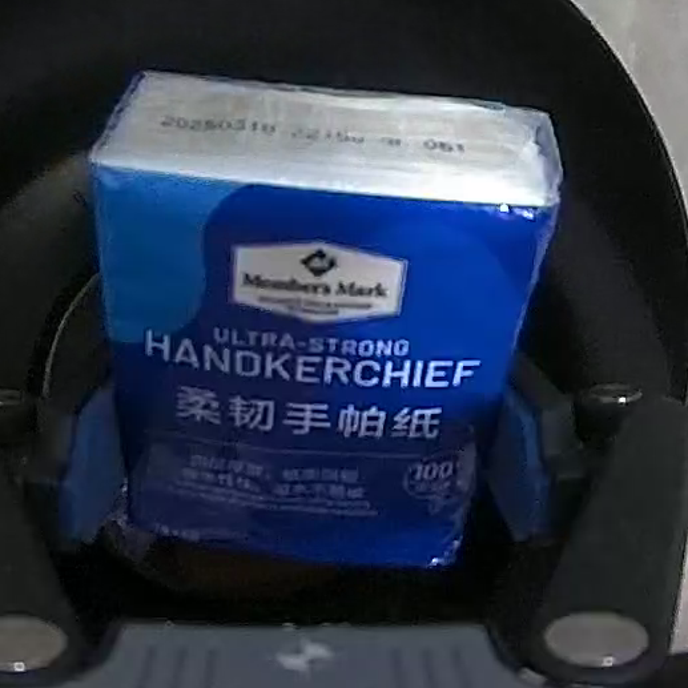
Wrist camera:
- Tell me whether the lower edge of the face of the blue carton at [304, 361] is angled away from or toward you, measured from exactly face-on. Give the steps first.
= Normal (right, down, forward): [-0.05, 0.61, -0.79]
Result: Away.
